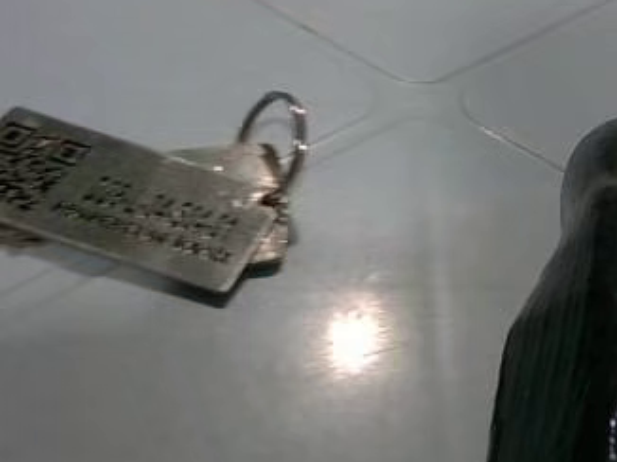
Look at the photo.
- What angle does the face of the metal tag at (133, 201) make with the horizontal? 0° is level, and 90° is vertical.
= 7 deg
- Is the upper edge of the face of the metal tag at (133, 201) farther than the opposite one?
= Yep
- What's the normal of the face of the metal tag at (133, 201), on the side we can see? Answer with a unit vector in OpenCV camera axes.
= (0.01, -0.59, -0.81)
